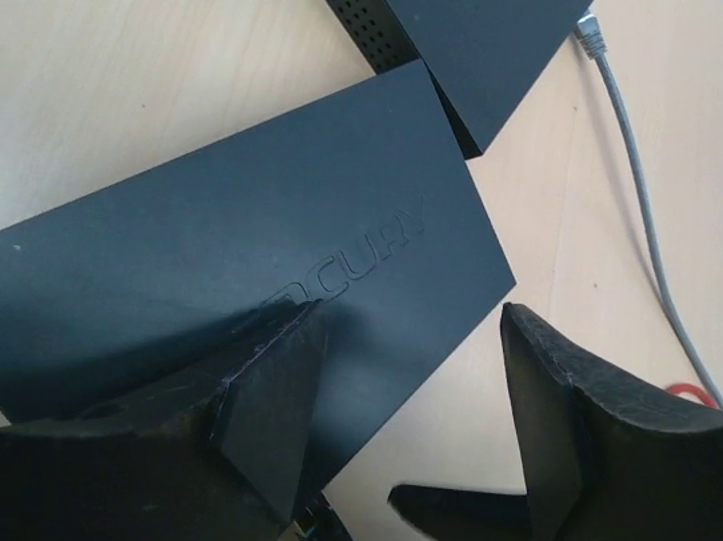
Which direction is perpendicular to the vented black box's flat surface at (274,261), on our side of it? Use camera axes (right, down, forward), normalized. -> [0.60, -0.06, -0.80]
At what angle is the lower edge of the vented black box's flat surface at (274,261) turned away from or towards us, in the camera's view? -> Towards us by 5 degrees
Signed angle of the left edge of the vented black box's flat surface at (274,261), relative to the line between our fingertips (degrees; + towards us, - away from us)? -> 45
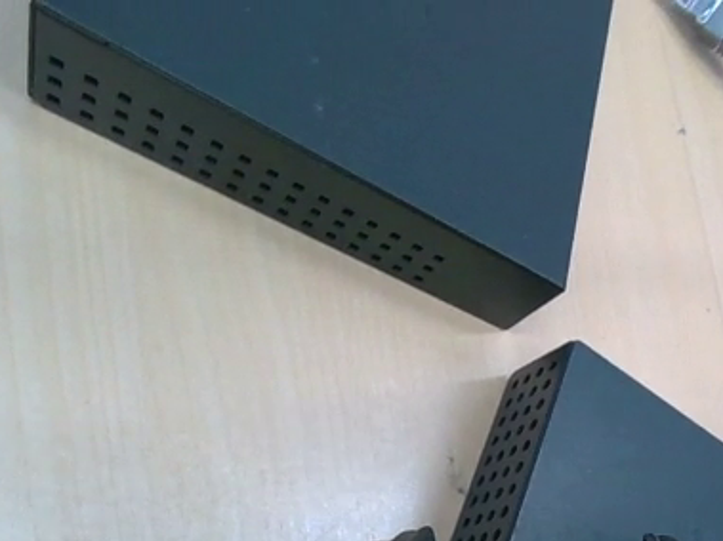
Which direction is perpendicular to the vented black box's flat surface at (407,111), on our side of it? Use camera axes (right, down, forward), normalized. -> [0.37, -0.40, -0.84]
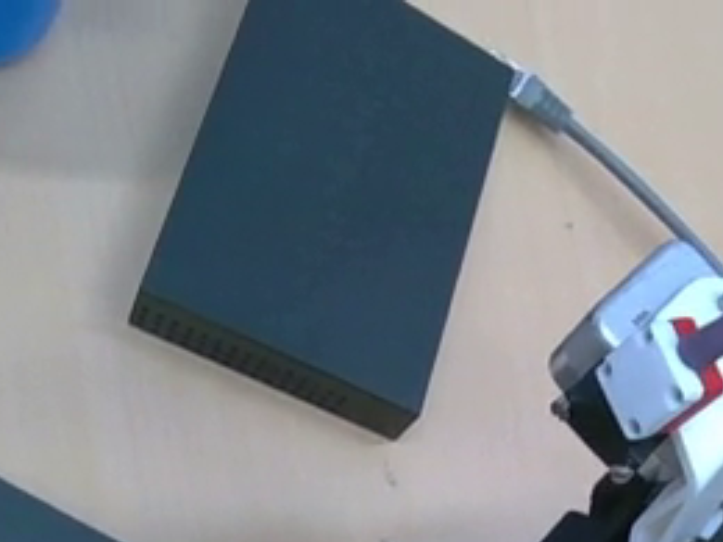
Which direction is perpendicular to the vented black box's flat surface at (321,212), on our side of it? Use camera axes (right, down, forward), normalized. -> [0.34, -0.48, -0.80]
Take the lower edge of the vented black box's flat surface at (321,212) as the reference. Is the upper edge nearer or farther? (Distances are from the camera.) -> Farther
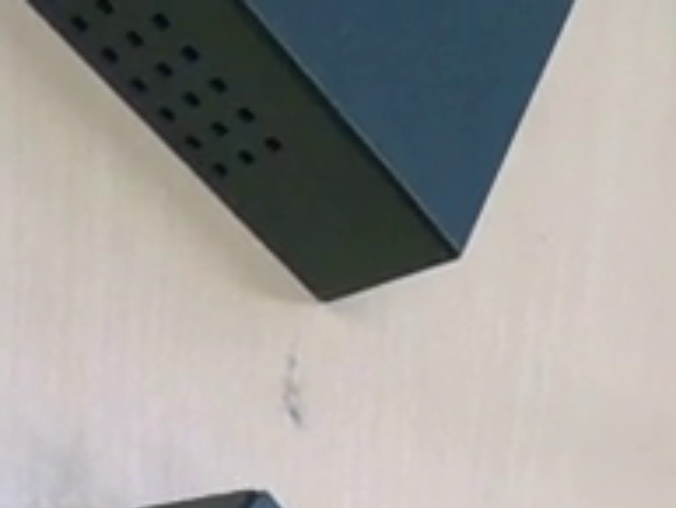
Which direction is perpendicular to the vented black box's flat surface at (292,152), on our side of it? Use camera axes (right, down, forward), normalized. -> [-0.33, 0.73, -0.60]
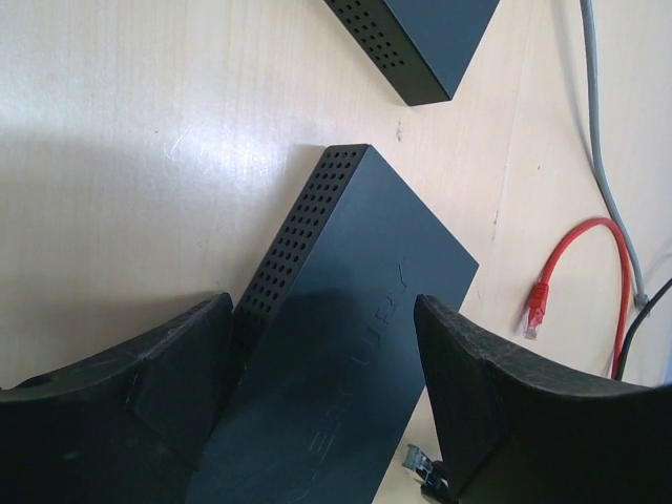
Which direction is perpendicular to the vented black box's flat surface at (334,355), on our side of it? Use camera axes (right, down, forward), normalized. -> [0.60, 0.13, -0.79]
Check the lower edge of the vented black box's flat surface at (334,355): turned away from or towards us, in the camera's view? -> Away from us
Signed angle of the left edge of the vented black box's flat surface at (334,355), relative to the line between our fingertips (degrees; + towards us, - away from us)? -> 37
